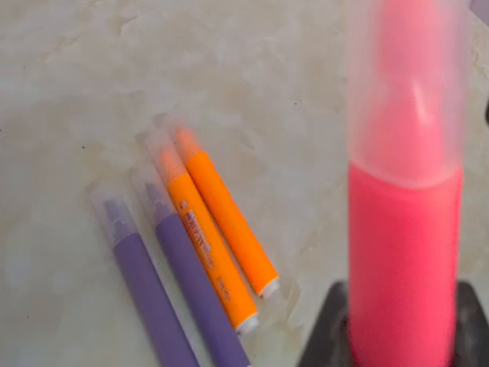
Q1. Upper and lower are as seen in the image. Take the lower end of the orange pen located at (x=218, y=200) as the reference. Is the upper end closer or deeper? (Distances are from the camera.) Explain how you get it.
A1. Ends: upper (x=167, y=110); lower (x=271, y=294)
Axis, lower to upper (right, down, forward): x=-0.52, y=-0.79, z=0.32
Result: deeper

